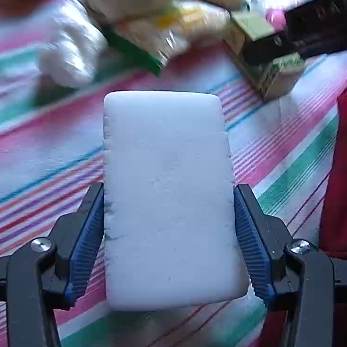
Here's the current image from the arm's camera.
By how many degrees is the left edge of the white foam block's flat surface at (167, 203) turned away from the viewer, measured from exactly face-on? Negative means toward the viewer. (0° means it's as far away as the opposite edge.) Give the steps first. Normal (right, down, forward): (0.16, -0.25, -0.95)
Result: -8
